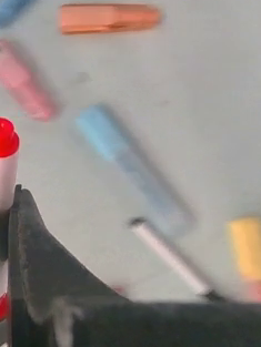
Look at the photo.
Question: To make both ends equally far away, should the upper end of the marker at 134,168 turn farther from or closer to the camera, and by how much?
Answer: 0 degrees

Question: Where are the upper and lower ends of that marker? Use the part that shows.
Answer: 84,109 and 186,230

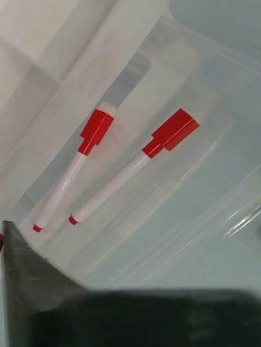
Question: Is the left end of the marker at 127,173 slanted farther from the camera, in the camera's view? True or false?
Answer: true

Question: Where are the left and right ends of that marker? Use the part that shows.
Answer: 72,224 and 189,115

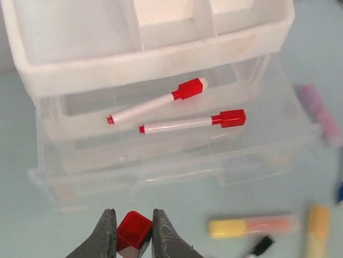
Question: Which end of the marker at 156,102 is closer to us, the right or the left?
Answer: left

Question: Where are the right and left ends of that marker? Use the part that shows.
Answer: 207,82 and 107,122

